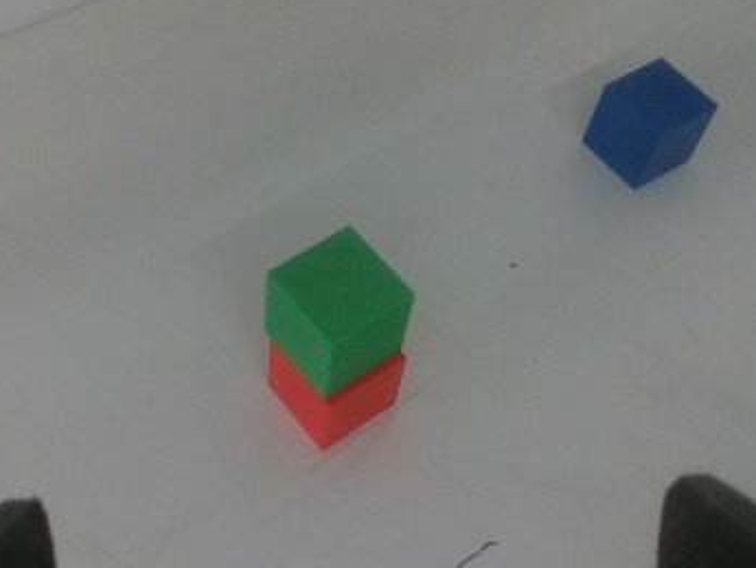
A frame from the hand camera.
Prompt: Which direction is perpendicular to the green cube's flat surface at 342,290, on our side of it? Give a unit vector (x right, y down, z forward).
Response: x=0.09, y=-0.50, z=-0.86

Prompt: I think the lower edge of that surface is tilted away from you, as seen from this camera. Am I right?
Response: no

